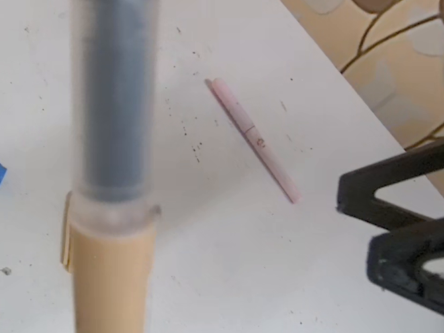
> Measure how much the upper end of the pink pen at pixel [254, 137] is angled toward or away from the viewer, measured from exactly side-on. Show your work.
Ends: upper [211, 76]; lower [298, 201]
Axis, lower to upper (right, down, forward): (-0.57, -0.82, 0.06)
Result: Away from the viewer by 4°.
